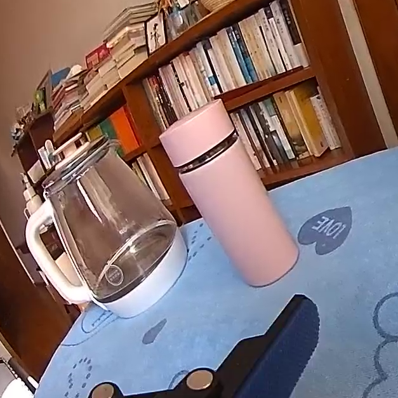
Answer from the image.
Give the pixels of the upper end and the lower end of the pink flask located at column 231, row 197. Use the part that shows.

column 189, row 113 and column 280, row 277

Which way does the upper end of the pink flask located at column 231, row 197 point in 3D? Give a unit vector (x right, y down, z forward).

x=-0.52, y=-0.82, z=-0.25

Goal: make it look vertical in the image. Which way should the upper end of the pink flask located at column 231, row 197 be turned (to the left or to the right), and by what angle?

turn it right by 29°

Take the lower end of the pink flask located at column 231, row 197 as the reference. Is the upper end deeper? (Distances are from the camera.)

no

